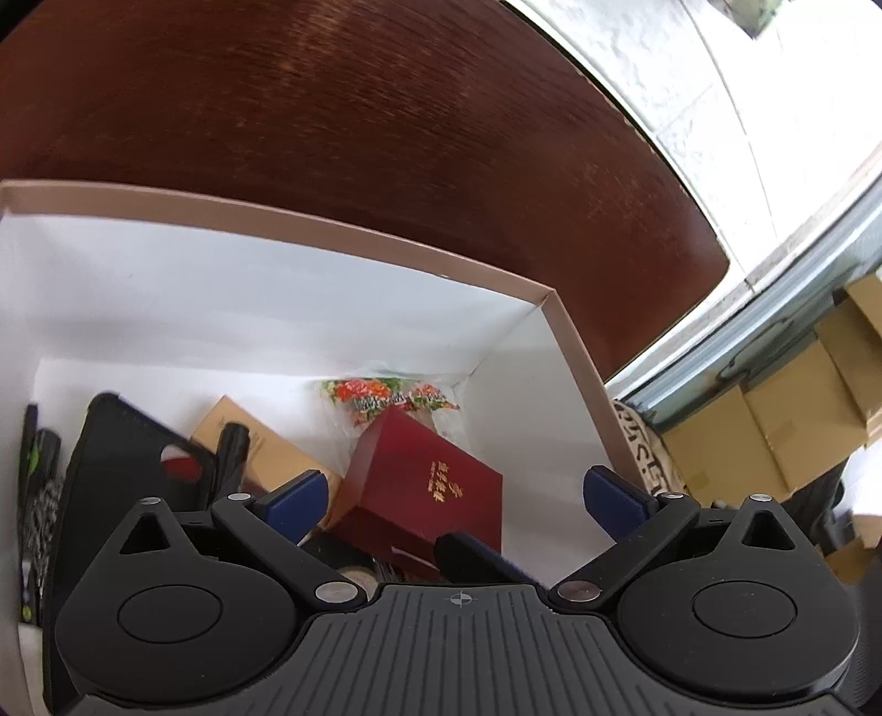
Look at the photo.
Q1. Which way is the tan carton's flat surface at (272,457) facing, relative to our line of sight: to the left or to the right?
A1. Right

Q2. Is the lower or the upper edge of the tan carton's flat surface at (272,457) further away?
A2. Upper

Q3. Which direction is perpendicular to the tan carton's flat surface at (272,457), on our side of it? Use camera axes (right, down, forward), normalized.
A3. [0.58, -0.54, -0.61]

